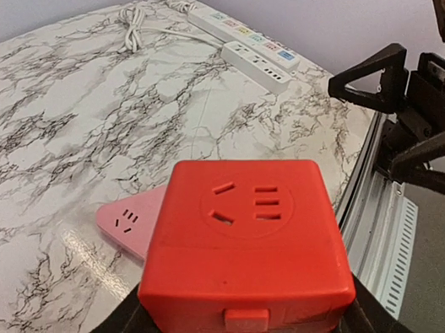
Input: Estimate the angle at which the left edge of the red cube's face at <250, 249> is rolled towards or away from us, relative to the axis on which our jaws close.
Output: towards us by 1 deg
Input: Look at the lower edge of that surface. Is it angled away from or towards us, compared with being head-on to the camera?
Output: towards us
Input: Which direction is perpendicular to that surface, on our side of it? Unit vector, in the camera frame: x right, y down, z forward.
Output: (-0.05, -0.79, -0.61)
